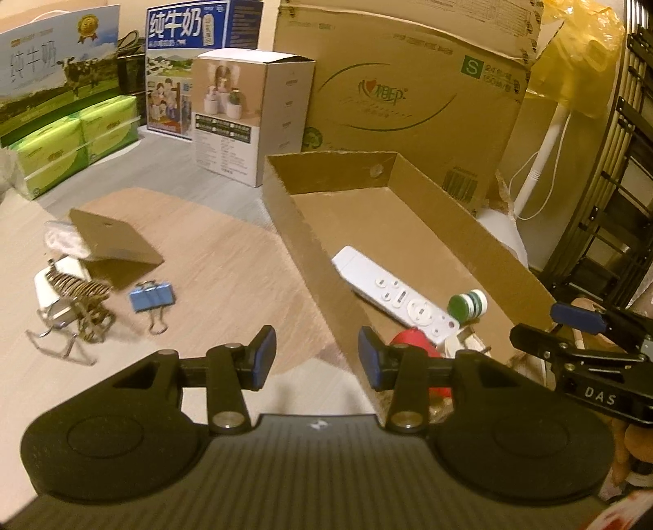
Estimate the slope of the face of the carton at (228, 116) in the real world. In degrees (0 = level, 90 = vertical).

89°

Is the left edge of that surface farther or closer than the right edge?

farther

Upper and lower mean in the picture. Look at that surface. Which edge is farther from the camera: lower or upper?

lower

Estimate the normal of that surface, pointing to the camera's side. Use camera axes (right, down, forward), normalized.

[-0.40, 0.57, -0.72]

